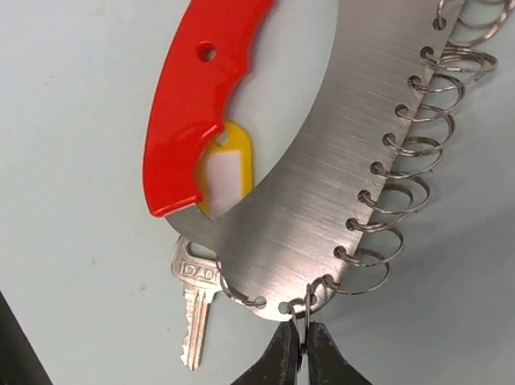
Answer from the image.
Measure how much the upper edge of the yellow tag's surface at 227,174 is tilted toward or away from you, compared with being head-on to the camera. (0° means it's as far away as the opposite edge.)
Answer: 5° away from me
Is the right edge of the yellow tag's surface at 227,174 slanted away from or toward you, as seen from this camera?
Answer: toward me
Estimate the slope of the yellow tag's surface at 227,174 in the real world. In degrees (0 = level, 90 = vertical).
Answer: 2°
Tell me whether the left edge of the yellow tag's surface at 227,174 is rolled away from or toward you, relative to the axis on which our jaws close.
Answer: away from me
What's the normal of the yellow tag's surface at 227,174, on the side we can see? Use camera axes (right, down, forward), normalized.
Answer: x=-0.26, y=-0.04, z=-0.96
